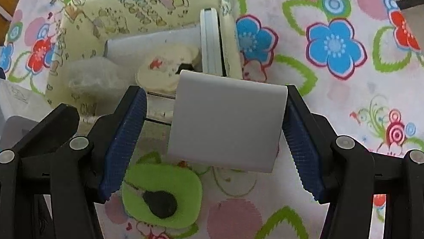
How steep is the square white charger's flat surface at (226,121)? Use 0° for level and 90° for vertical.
21°
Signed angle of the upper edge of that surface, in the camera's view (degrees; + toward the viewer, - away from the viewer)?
8
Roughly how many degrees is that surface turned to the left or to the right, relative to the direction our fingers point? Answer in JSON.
{"direction": "left", "degrees": 6}
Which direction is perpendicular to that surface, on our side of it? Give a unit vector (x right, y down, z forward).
x=-0.08, y=0.14, z=-0.99
